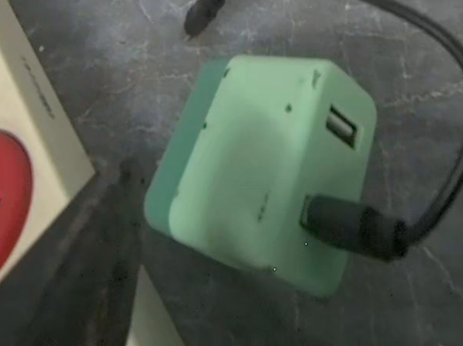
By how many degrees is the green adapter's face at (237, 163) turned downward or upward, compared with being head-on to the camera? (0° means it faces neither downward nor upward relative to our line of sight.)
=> up by 14 deg
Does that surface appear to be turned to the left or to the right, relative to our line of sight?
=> left
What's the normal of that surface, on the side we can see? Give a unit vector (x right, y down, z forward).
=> [-0.53, -0.19, -0.82]
